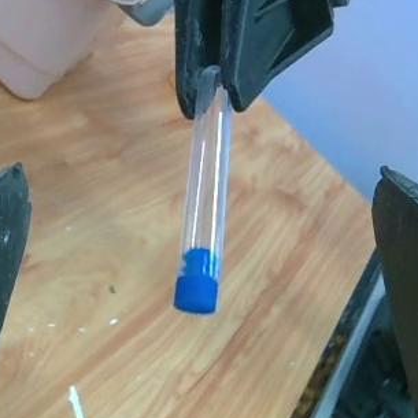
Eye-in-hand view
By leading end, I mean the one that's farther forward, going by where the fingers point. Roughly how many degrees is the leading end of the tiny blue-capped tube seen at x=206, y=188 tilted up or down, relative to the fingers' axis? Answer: Up by 3 deg.
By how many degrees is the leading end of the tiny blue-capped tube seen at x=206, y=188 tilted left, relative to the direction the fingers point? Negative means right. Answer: -4
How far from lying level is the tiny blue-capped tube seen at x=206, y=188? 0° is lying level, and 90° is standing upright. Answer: 20 deg.
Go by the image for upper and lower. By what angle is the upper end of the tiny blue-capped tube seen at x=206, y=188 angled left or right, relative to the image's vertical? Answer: Right by 5 deg.
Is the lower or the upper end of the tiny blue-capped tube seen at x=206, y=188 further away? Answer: Upper.
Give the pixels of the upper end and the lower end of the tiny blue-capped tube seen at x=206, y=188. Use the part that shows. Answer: x=217, y=67 and x=195, y=314
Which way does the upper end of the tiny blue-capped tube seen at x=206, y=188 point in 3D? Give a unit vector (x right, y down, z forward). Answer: [0.08, -0.89, 0.45]
